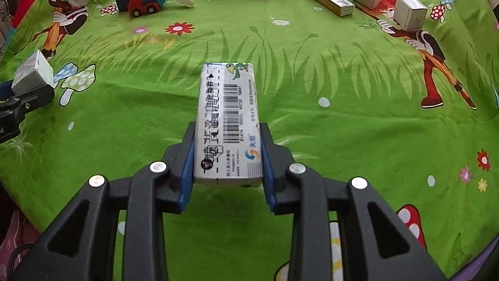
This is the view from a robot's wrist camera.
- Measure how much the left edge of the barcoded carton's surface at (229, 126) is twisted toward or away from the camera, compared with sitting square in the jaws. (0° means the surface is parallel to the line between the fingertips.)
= 0°
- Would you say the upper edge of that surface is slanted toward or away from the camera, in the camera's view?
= Away
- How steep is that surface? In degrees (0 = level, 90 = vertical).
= 8°
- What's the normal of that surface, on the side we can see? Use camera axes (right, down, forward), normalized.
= x=0.09, y=-0.36, z=-0.93
